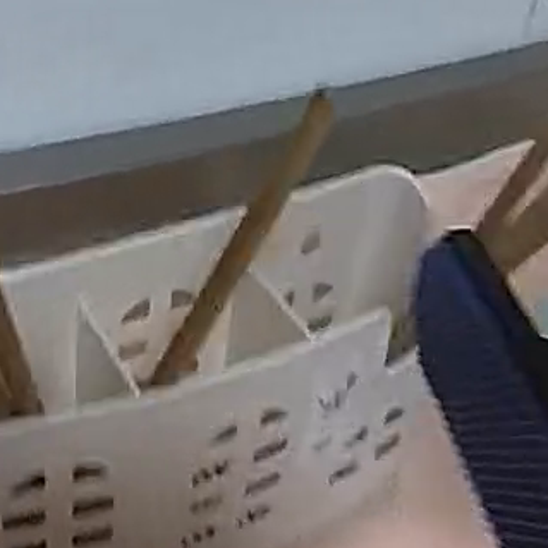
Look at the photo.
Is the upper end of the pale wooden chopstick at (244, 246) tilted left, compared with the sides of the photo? no
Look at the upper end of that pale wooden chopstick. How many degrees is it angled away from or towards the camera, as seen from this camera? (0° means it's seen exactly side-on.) 30° towards the camera
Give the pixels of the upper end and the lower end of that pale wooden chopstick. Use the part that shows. (330, 95) and (153, 394)
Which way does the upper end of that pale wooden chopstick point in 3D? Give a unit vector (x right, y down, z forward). (0.45, -0.75, -0.49)
